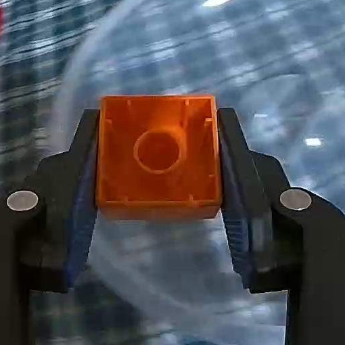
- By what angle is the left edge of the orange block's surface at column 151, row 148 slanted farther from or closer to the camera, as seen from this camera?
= Farther from the camera by 4°
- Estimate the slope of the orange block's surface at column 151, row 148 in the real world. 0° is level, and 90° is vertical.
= 16°
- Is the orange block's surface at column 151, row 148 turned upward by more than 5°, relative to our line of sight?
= Yep
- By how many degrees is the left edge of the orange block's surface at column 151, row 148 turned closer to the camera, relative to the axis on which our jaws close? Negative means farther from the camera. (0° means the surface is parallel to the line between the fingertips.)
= -2
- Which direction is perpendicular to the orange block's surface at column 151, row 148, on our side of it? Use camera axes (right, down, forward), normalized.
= [-0.02, -0.26, -0.96]
